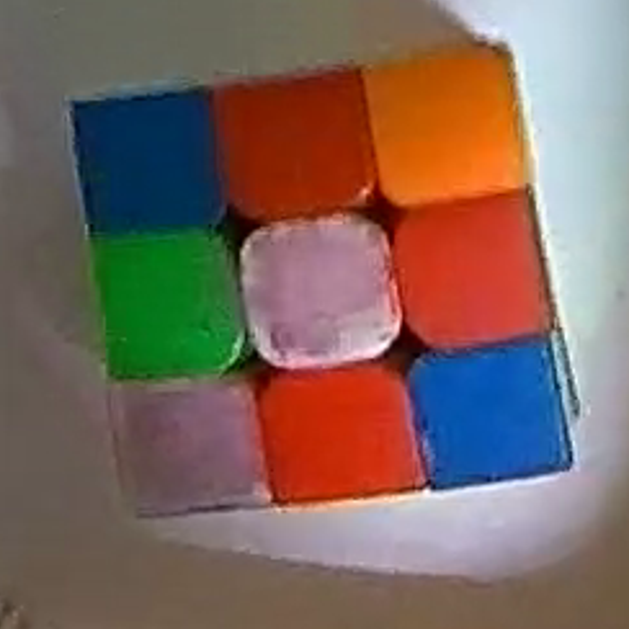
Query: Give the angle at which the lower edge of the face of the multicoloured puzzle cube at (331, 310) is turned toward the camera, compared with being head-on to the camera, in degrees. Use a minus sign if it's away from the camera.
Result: -7
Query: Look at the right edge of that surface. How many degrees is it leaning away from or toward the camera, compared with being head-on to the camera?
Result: Toward the camera by 5°.
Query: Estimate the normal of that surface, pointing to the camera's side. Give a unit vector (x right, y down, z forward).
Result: x=-0.09, y=0.13, z=-0.99
